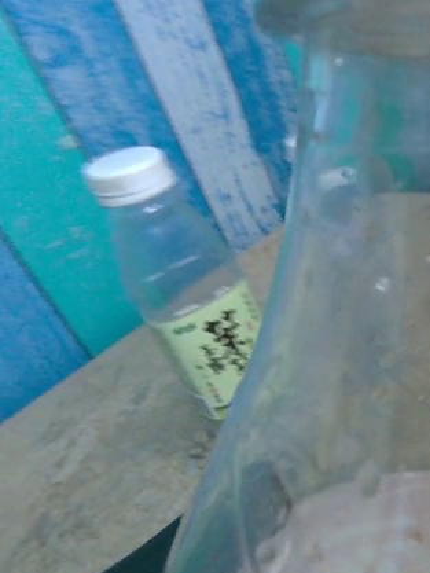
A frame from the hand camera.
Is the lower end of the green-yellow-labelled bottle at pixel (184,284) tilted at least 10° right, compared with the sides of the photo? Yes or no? yes
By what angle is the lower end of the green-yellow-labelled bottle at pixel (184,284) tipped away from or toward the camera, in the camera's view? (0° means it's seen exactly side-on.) away by 16°
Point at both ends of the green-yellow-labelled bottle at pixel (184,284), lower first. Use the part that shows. (241,409) and (123,149)
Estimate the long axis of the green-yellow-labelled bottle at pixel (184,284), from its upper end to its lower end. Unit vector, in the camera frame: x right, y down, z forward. [0.36, 0.89, 0.29]
